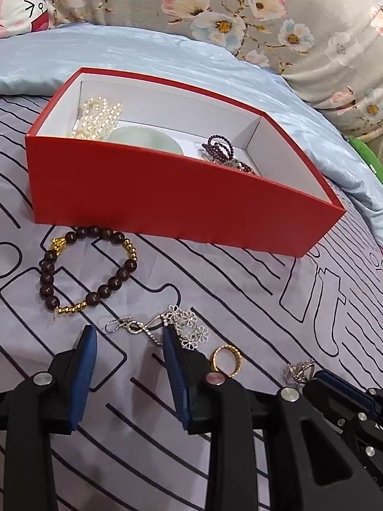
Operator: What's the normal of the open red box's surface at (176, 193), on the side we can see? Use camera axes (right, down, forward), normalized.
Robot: (0.13, 0.83, -0.55)
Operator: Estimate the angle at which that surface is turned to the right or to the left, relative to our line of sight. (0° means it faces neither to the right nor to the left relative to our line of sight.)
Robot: Right by 9 deg
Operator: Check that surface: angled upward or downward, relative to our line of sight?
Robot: Down
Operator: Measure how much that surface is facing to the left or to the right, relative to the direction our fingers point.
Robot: Left by 1 deg
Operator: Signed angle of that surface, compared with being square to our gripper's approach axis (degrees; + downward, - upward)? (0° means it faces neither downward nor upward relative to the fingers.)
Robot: 43
